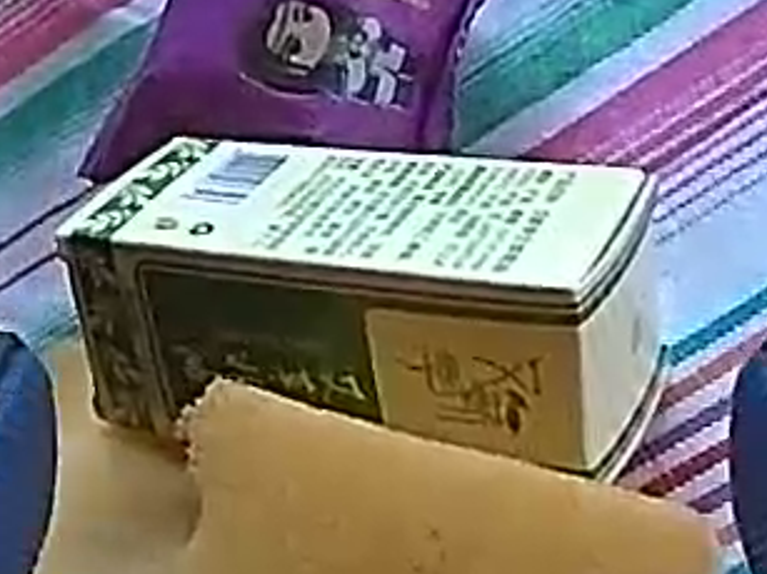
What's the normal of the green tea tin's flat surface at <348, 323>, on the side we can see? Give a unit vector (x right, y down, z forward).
x=-0.40, y=0.47, z=-0.78
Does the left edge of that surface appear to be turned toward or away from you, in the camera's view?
Away.
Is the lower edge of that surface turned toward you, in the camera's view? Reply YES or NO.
NO
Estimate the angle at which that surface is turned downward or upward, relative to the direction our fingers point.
Down by 4 degrees.
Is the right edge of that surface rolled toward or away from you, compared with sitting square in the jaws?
Toward.
